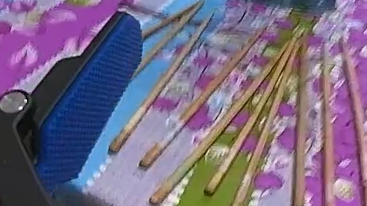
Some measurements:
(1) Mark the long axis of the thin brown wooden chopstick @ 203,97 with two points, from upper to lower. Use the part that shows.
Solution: 264,25 and 141,167
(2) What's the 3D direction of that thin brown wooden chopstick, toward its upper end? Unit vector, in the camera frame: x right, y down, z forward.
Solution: (0.52, -0.57, 0.64)
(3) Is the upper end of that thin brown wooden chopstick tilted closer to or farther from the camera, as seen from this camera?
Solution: farther from the camera
